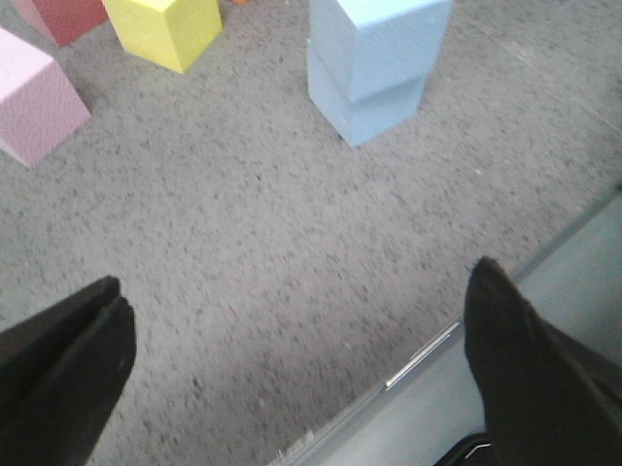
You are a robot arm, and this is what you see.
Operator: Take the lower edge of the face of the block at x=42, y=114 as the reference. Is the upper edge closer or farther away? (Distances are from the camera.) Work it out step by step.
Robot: Normal (right, down, forward): x=0.81, y=0.53, z=-0.24
Result: closer
